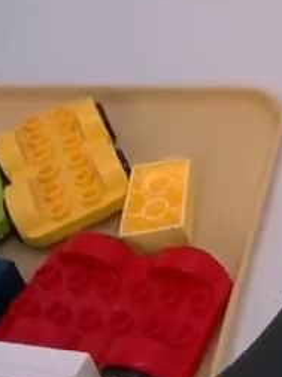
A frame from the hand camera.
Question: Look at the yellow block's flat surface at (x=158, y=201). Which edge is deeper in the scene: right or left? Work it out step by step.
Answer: Normal (right, down, forward): (-0.24, -0.66, -0.71)
Result: left

